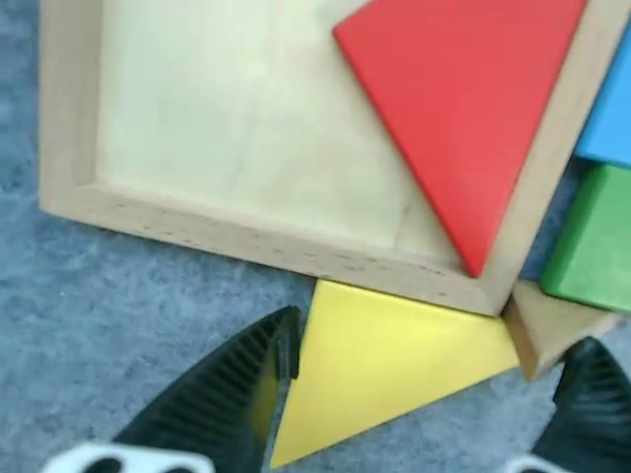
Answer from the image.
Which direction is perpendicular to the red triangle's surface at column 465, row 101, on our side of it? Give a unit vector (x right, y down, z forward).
x=-0.05, y=0.34, z=-0.94
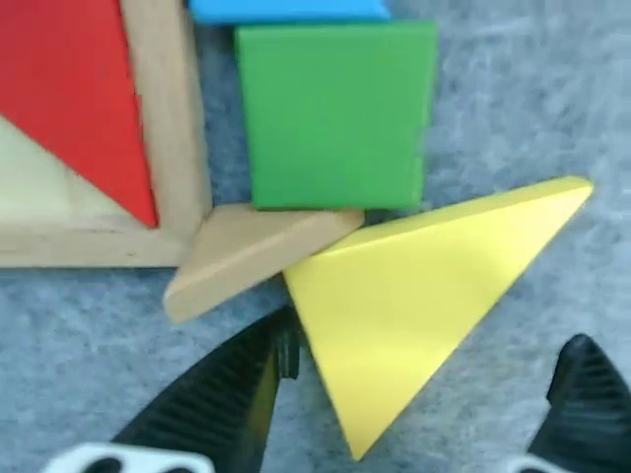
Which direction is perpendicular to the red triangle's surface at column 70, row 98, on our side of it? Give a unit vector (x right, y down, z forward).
x=0.02, y=0.46, z=-0.89
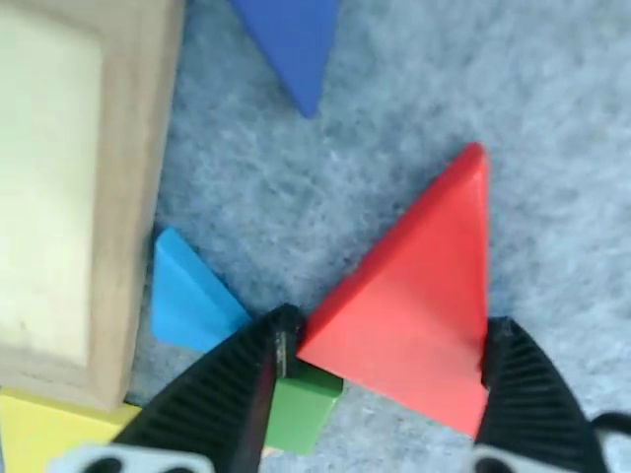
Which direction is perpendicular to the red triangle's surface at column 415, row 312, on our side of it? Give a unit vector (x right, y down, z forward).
x=-0.08, y=0.57, z=-0.82
